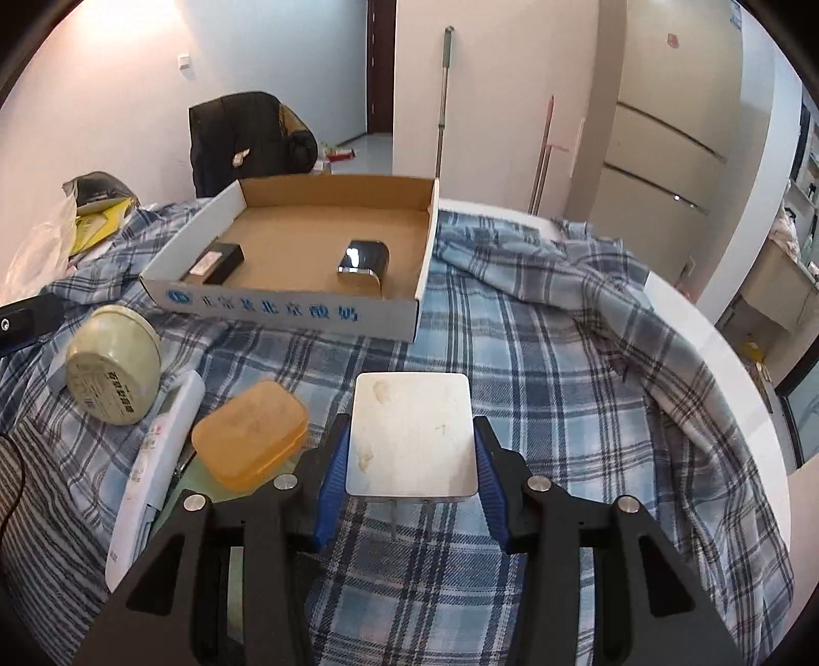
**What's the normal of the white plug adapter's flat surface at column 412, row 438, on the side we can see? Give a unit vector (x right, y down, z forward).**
x=-0.01, y=-0.59, z=-0.81

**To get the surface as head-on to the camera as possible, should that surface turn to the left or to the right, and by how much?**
0°.

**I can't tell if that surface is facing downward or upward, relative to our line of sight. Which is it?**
Up.

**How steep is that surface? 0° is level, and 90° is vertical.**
7°.

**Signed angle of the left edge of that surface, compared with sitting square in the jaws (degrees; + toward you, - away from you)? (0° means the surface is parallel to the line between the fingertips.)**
-1

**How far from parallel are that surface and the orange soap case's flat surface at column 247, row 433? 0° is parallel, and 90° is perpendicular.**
14°.

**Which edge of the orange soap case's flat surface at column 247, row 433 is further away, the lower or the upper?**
Upper.

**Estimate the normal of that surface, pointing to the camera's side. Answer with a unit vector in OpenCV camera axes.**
x=0.10, y=-0.74, z=-0.67

